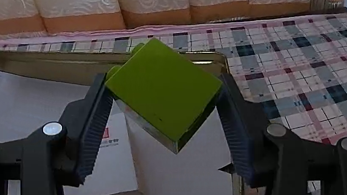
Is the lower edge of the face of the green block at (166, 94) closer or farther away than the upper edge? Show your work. Normal (right, down, forward): x=-0.01, y=-0.31, z=-0.95
Result: Closer
